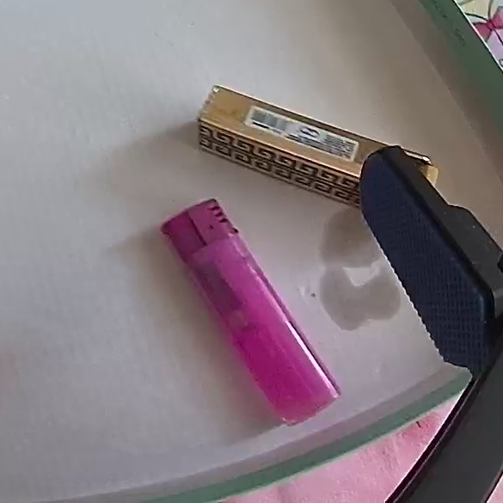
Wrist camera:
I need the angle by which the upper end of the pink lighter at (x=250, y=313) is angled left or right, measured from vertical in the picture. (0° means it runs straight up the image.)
32 degrees left

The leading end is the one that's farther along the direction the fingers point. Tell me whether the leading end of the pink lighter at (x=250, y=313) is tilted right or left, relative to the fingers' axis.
Left

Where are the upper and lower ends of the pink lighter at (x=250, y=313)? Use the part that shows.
(x=187, y=209) and (x=315, y=414)

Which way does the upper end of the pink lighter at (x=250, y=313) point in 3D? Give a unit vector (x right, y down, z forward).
x=-0.53, y=-0.85, z=0.07

